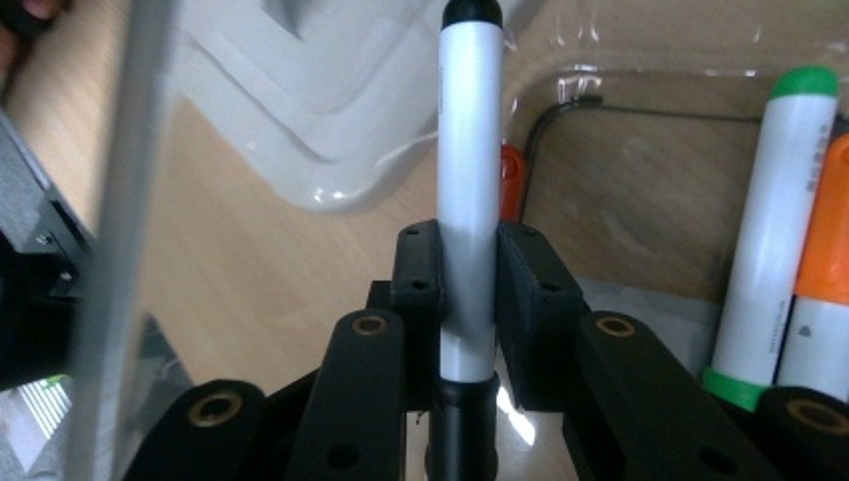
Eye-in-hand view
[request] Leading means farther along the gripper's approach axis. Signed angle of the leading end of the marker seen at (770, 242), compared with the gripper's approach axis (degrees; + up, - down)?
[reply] 75
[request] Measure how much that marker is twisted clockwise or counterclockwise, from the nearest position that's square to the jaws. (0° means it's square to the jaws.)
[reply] Clockwise by 11 deg
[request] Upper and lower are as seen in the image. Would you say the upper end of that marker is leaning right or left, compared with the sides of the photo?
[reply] Right
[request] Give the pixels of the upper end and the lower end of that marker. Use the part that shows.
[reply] (810, 66) and (734, 404)
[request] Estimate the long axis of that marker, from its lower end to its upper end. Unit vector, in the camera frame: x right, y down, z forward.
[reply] (0.18, -0.98, -0.05)
